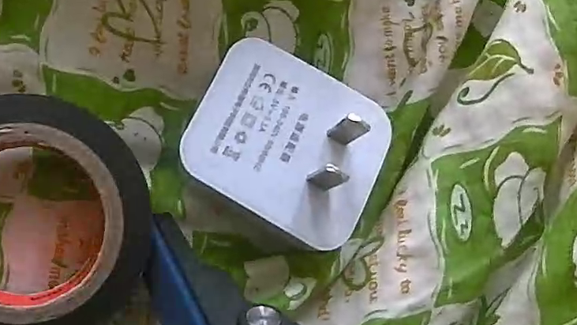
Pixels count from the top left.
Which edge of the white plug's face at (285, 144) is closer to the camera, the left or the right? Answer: The left edge
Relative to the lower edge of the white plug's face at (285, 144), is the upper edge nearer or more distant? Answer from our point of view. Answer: More distant
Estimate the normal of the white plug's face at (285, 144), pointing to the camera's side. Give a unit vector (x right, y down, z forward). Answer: (0.27, -0.16, -0.95)
